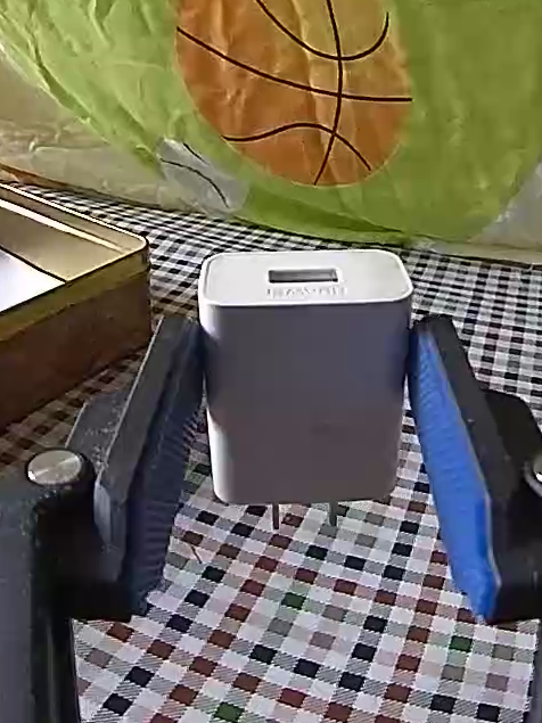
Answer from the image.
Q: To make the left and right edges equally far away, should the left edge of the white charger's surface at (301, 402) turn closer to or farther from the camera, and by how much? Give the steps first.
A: Normal (right, down, forward): [0.01, 0.55, -0.84]
Result: turn it farther from the camera by 3°
